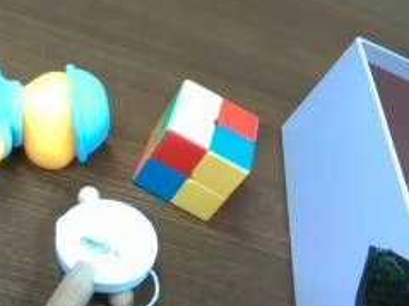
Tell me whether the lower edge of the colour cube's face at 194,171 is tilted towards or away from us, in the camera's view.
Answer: Away.
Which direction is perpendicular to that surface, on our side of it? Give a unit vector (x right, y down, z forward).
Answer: x=-0.18, y=0.65, z=-0.74
